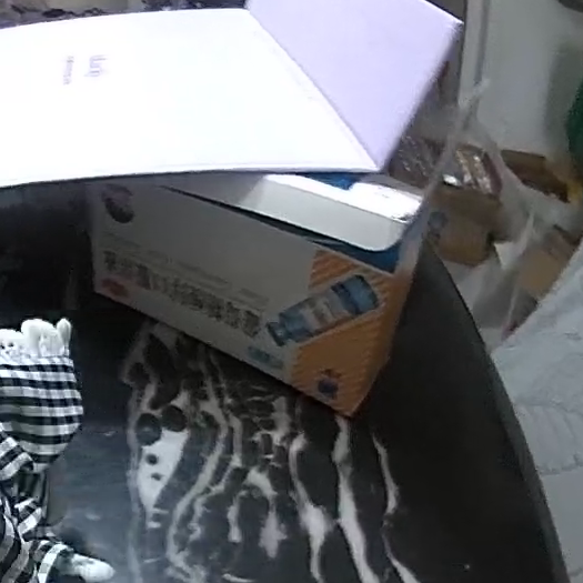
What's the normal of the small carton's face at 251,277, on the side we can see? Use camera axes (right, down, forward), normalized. (-0.42, 0.45, -0.79)
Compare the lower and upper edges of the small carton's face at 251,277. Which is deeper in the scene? lower
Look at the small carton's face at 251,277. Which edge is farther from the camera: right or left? left
